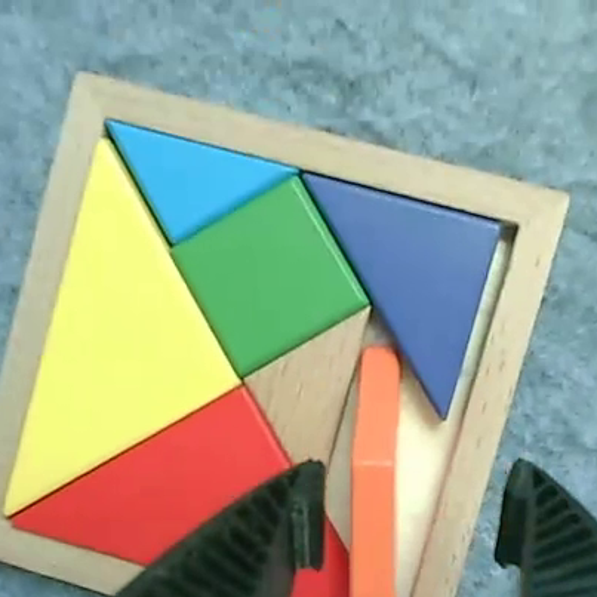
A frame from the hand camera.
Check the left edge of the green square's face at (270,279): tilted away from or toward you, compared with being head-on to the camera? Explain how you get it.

Normal (right, down, forward): x=-0.23, y=-0.08, z=-0.97
Result: away from me

